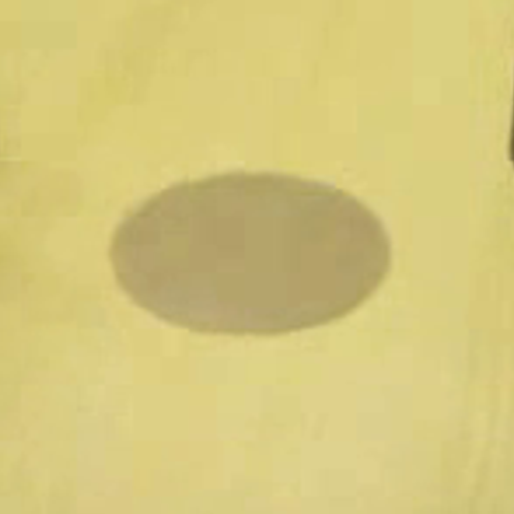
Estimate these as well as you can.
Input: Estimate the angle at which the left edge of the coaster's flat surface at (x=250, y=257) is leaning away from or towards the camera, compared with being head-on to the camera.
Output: 3° away from the camera
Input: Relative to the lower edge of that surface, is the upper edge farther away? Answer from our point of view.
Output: yes
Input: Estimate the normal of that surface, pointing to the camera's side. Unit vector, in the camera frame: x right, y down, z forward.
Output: [-0.03, -0.65, -0.76]
